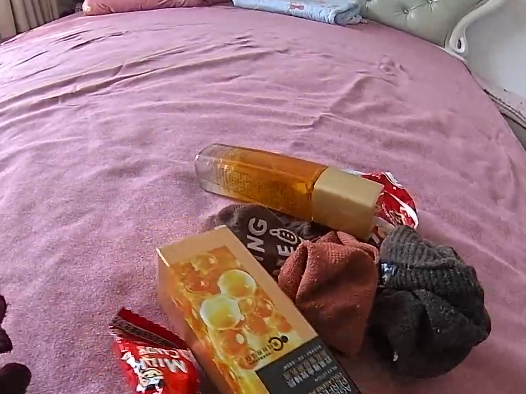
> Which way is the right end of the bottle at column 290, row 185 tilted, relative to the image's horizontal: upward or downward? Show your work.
Ends: right column 383, row 217; left column 194, row 163
Result: downward
